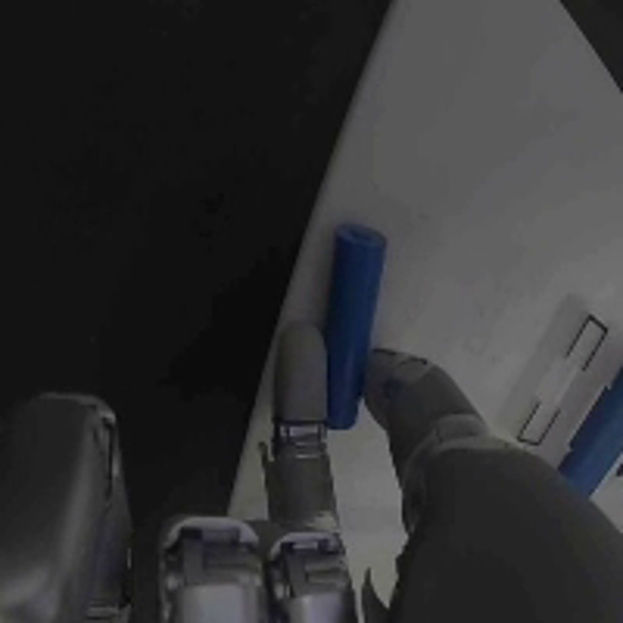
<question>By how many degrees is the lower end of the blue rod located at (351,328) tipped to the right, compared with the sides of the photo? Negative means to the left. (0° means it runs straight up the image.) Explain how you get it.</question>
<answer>Ends: lower (340,429); upper (362,225)
Result: -6</answer>
